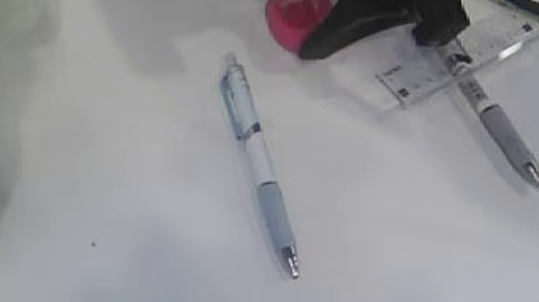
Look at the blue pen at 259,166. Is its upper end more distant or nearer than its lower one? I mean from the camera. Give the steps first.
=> Ends: upper 224,55; lower 295,278
Axis, lower to upper (right, down, forward): (-0.27, -0.82, 0.51)
Result: more distant
